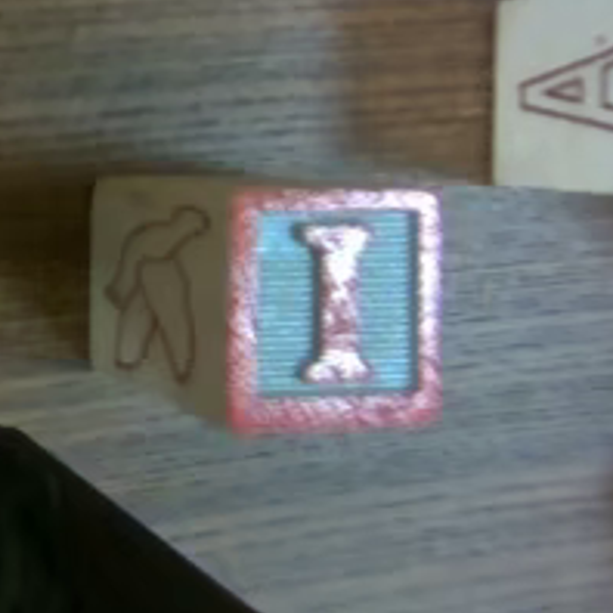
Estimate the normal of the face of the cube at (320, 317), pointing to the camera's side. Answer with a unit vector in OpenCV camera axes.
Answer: x=0.61, y=0.12, z=-0.78
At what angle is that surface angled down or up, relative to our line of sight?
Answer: down by 10°
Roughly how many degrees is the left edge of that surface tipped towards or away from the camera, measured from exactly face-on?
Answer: towards the camera by 39°
